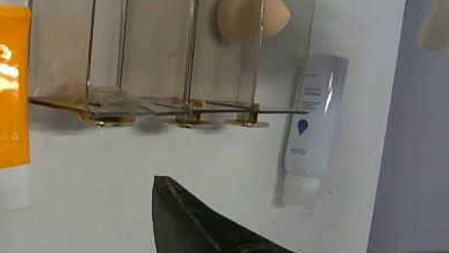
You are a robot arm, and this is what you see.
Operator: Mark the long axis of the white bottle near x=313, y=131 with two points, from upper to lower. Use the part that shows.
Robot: x=331, y=56 and x=295, y=204
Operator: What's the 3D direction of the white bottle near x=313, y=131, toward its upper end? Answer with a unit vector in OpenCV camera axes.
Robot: [0.21, -0.98, 0.02]
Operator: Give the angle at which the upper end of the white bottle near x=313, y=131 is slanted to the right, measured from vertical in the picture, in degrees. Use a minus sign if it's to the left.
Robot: 14
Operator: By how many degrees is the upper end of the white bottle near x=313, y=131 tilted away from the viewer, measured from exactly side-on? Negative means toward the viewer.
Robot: 3
